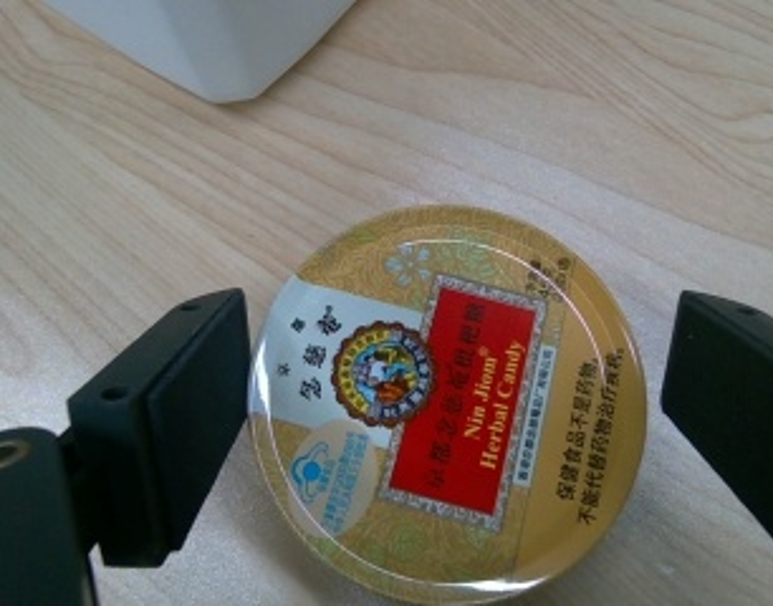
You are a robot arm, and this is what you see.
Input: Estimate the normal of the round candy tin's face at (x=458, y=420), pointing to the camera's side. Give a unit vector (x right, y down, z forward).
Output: x=-0.03, y=-0.27, z=-0.96
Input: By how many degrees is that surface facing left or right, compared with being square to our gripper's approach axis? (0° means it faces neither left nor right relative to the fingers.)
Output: 1 deg right
